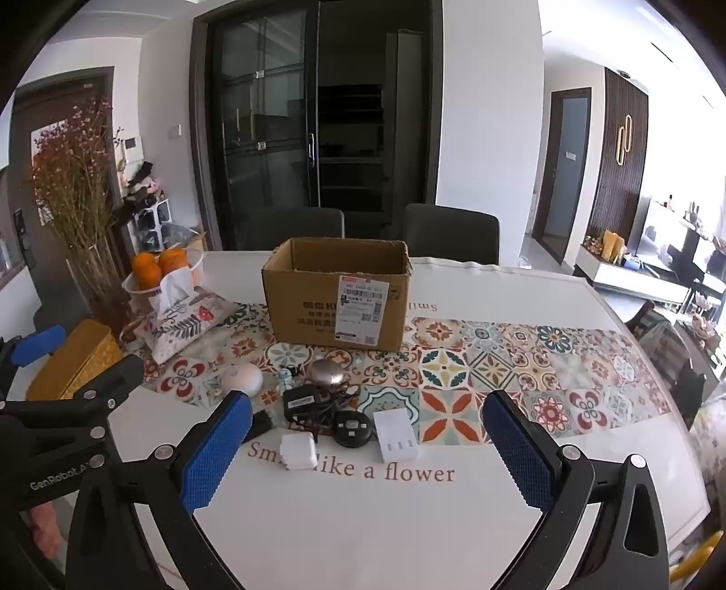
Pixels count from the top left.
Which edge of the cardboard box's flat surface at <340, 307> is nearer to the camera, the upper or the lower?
upper
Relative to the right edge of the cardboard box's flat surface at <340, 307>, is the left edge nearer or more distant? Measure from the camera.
more distant
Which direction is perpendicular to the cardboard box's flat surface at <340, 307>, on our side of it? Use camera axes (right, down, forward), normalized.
x=-0.11, y=0.53, z=-0.84
